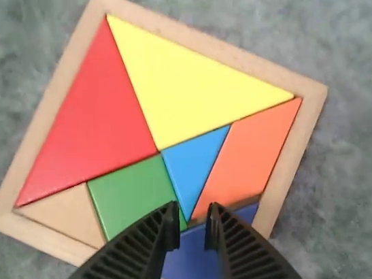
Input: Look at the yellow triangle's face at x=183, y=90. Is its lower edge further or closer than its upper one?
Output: Closer.
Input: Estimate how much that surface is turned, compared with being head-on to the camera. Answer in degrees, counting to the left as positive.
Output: 1
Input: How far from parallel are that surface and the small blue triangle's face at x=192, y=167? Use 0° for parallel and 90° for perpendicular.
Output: 1°.
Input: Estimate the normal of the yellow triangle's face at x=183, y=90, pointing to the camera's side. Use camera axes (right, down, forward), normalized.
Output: x=-0.02, y=-0.15, z=-0.99
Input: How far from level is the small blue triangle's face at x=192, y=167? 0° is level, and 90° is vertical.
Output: 3°.
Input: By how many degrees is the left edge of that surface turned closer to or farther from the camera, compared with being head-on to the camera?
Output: 1° closer to the camera.
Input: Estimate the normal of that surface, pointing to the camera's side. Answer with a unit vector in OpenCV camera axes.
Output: x=0.00, y=-0.15, z=-0.99
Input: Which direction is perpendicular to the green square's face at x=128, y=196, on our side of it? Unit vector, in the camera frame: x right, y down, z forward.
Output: x=-0.03, y=-0.17, z=-0.99
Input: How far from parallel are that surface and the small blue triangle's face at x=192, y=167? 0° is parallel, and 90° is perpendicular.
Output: 2°.
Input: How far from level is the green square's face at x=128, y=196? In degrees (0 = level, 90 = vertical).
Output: 2°.
